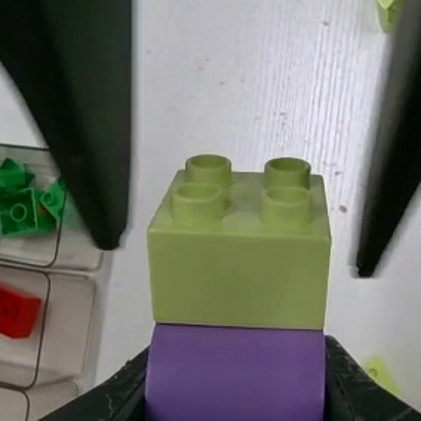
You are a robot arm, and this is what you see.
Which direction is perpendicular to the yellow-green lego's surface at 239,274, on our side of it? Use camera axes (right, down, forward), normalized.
[-0.13, 0.41, -0.90]

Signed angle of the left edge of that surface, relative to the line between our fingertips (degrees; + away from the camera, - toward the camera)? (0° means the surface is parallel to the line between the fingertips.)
3

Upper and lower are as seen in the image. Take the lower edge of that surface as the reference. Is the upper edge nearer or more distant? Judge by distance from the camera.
nearer

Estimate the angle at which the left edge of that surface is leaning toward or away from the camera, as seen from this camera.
away from the camera by 6°

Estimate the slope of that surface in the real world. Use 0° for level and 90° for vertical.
34°

